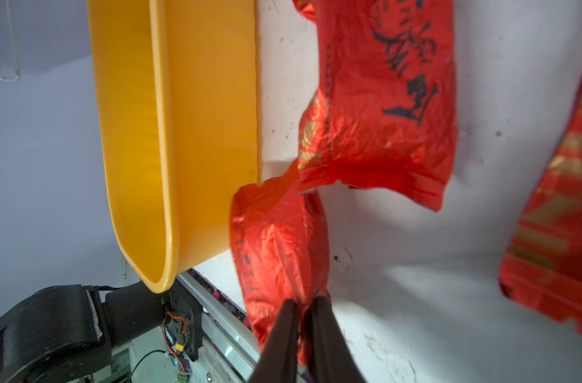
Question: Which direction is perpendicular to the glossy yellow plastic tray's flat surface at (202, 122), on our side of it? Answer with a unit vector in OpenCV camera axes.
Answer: [0.84, 0.12, -0.53]

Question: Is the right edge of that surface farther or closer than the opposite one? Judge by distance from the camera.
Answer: farther

